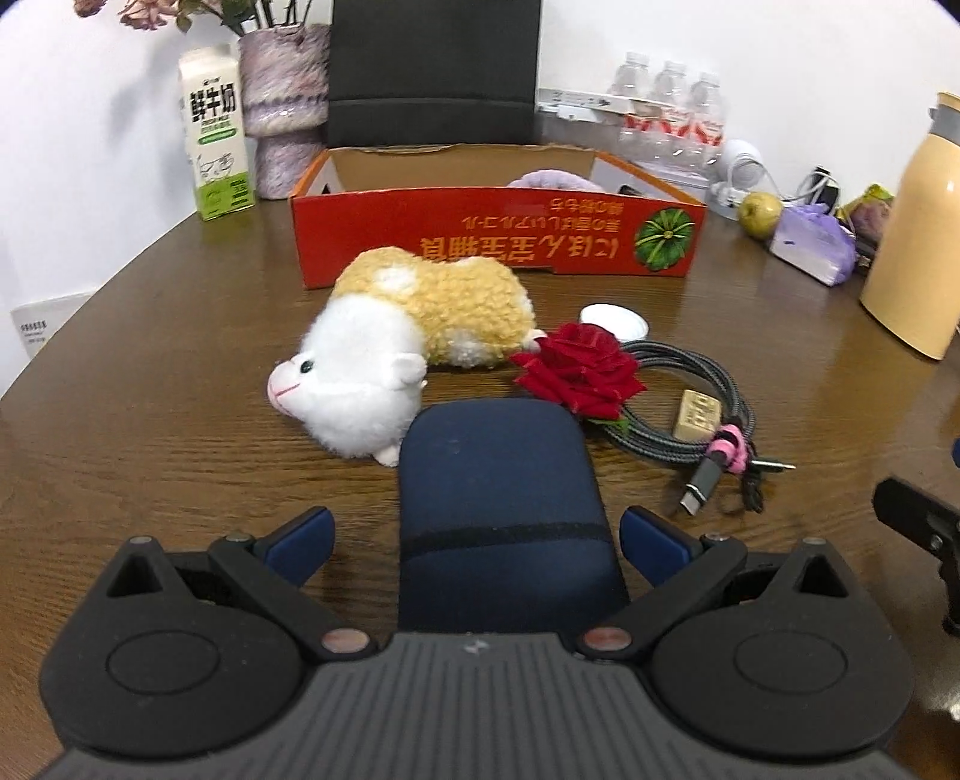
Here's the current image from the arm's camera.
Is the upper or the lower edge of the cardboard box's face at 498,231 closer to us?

Upper.

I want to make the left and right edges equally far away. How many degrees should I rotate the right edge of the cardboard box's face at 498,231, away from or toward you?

Turn it 15° toward me.

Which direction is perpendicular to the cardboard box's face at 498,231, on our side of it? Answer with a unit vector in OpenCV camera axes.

x=0.20, y=0.67, z=-0.71

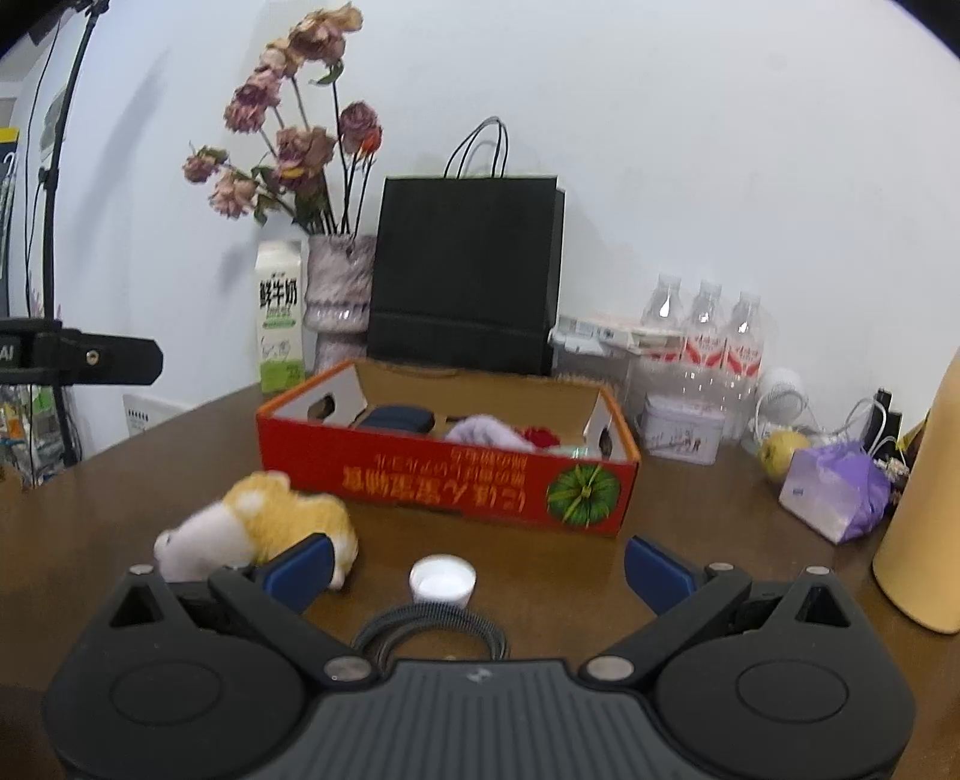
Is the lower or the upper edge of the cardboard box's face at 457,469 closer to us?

Upper.

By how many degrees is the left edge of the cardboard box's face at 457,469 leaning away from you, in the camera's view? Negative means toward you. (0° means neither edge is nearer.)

12

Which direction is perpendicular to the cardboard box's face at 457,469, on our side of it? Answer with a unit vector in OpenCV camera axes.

x=-0.14, y=0.31, z=-0.94

